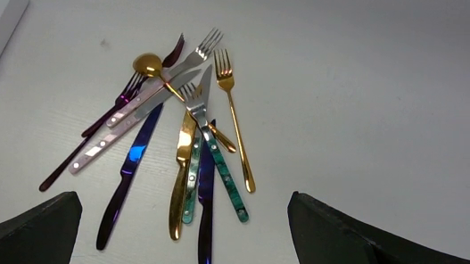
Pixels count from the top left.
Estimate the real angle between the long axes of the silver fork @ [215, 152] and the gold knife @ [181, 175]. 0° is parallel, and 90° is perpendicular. 28°.
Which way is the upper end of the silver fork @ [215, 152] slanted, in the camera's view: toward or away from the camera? Away.
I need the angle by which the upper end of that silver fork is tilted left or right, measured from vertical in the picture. Left by 23°.
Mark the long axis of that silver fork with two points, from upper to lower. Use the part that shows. [186, 84] and [245, 222]
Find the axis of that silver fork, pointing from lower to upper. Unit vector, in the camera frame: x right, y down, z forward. (-0.39, -0.84, 0.37)
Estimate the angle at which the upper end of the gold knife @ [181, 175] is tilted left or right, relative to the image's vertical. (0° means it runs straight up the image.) Right by 8°.
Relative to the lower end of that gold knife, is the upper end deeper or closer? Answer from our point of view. Deeper.
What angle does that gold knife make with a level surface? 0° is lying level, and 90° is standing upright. 1°.
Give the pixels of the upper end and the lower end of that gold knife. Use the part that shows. [190, 113] and [172, 239]
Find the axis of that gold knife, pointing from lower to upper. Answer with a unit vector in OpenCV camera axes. (0.08, -0.92, 0.39)
